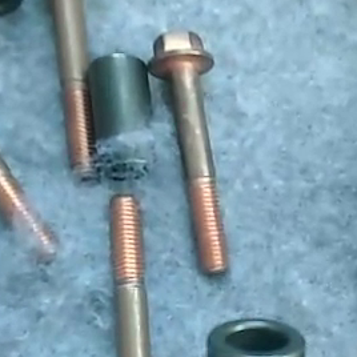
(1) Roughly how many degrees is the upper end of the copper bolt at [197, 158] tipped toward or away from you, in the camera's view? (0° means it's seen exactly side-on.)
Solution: away by 14°
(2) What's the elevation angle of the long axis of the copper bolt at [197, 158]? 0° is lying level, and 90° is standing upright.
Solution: 5°
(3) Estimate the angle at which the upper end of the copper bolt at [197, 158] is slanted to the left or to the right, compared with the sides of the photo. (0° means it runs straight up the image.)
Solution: left by 9°
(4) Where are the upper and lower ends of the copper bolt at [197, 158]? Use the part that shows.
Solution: [176, 31] and [216, 274]
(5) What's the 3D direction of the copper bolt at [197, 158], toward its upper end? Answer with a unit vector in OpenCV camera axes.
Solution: (-0.14, -0.97, 0.21)
